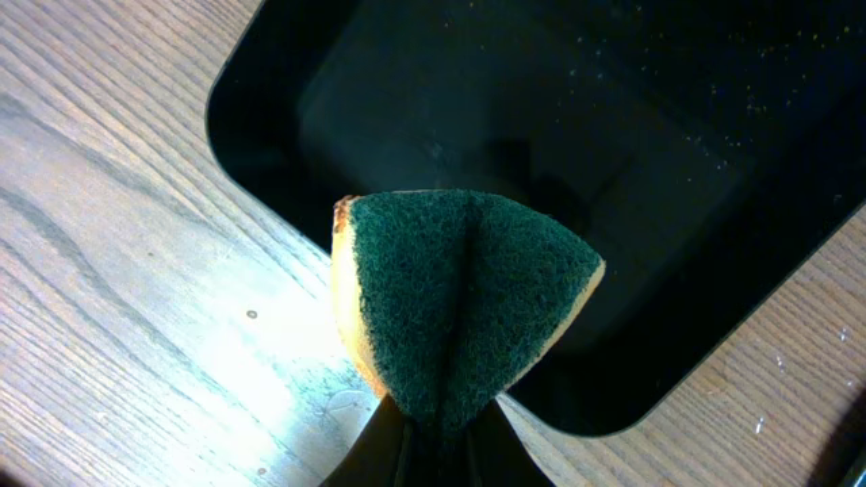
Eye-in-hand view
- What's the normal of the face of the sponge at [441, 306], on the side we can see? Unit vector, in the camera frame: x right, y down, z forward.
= (0.04, -0.45, -0.89)
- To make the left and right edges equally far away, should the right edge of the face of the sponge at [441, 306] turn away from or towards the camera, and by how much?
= Turn it towards the camera by 3°.
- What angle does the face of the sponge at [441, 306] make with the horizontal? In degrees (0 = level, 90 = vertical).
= 39°.
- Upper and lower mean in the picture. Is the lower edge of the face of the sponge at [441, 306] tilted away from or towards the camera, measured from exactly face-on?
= Towards.
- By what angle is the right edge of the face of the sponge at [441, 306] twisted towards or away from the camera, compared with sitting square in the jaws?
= Away by 2°.
